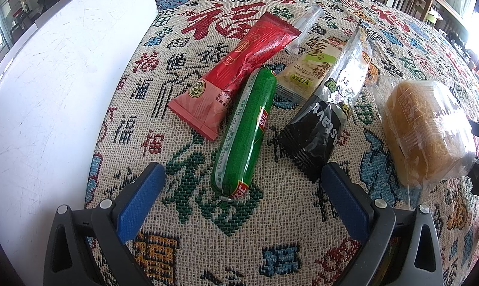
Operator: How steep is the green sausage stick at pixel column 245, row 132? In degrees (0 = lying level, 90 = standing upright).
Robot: 2°
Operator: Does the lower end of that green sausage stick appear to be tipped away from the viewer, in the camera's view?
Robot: Nope
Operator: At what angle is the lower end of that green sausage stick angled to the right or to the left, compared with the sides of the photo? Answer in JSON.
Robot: {"direction": "left", "degrees": 18}
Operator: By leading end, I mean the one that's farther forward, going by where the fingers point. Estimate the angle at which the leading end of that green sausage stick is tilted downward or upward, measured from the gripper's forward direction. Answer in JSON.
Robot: {"direction": "up", "degrees": 42}
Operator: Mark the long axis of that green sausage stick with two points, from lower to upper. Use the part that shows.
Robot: column 224, row 195 and column 266, row 68
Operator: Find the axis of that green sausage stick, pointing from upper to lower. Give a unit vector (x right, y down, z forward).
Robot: [-0.29, 0.88, -0.38]
